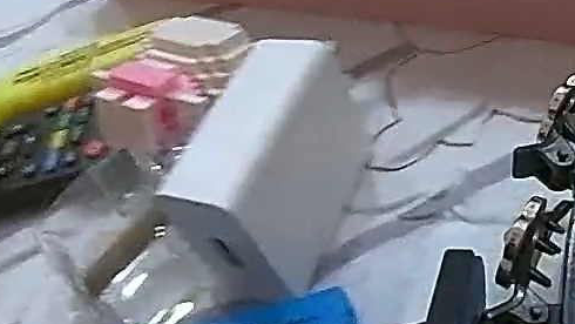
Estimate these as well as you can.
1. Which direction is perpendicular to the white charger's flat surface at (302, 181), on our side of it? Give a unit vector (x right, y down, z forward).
[0.78, 0.05, -0.62]
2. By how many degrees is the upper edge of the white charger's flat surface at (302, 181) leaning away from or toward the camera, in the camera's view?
6 degrees toward
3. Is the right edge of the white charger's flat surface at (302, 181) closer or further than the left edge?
further
